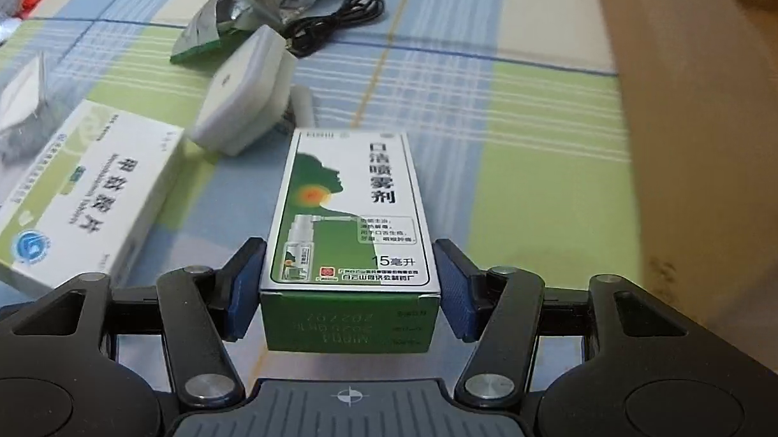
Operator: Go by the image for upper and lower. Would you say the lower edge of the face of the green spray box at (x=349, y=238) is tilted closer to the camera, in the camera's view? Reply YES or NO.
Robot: YES
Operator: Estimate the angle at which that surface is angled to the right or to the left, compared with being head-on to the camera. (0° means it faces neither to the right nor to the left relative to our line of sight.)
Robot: Right by 1 degree.
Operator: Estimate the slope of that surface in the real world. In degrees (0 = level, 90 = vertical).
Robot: 16 degrees.
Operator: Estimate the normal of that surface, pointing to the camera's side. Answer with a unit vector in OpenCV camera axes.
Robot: (0.06, -0.72, -0.70)
